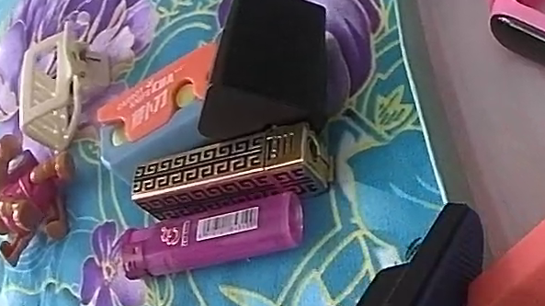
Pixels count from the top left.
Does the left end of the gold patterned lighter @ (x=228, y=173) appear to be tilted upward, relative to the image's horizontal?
no

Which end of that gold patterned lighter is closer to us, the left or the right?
right

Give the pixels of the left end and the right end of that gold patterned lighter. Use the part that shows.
(x=131, y=198) and (x=327, y=148)

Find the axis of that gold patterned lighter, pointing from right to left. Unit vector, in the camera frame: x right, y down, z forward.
x=-0.85, y=0.22, z=0.48

